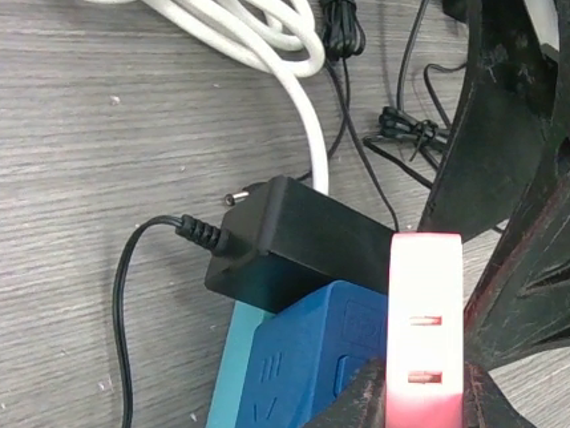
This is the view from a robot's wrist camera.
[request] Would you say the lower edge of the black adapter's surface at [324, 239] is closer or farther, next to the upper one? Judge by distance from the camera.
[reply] Closer
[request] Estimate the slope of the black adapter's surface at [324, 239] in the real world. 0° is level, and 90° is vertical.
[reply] 7 deg
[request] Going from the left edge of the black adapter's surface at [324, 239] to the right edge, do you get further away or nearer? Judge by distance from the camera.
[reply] Further away
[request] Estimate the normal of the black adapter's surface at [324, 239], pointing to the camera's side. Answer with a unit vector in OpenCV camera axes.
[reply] (0.51, -0.36, -0.78)
